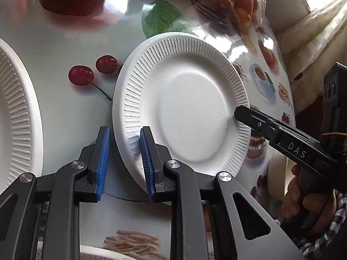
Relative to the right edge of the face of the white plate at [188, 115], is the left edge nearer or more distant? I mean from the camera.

Nearer.

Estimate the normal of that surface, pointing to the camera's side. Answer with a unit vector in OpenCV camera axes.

(0.56, -0.07, -0.83)

